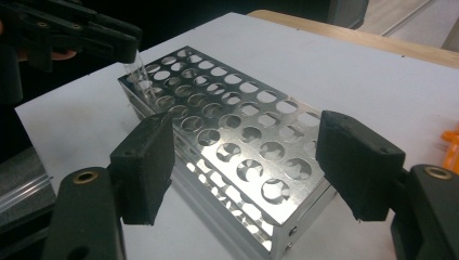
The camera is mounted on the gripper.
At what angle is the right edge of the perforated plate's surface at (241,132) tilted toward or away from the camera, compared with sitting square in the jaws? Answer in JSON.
{"direction": "toward", "degrees": 7}
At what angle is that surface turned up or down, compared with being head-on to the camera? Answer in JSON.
{"direction": "up", "degrees": 44}
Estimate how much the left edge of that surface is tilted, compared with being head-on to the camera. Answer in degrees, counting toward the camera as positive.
-5
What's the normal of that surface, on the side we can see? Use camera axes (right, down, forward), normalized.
[-0.11, -0.70, -0.71]
